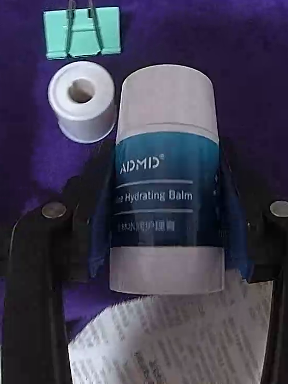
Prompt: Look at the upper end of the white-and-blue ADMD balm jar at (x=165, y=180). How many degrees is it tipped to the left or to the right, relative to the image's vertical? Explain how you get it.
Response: Ends: upper (x=162, y=65); lower (x=169, y=295)
Result: left by 2 deg

